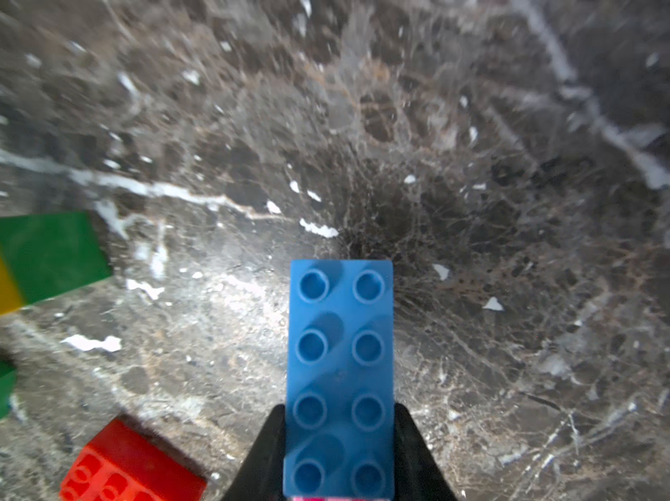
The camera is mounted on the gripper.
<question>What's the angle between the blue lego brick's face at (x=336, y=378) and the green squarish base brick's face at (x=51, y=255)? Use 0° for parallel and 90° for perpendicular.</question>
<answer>83°</answer>
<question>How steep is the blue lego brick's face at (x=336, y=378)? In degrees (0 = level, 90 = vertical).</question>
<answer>19°</answer>
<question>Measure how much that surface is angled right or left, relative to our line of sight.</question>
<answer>left by 3°</answer>
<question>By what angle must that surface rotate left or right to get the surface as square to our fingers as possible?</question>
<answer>turn it right by 3°</answer>
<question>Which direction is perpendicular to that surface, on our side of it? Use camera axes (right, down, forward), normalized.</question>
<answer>[-0.05, -0.14, -0.99]</answer>
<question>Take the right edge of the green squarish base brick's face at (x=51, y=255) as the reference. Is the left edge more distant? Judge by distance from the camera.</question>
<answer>no</answer>
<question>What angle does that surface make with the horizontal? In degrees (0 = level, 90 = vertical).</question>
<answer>89°</answer>
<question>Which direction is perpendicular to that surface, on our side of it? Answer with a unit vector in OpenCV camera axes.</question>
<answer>[0.96, -0.25, -0.14]</answer>
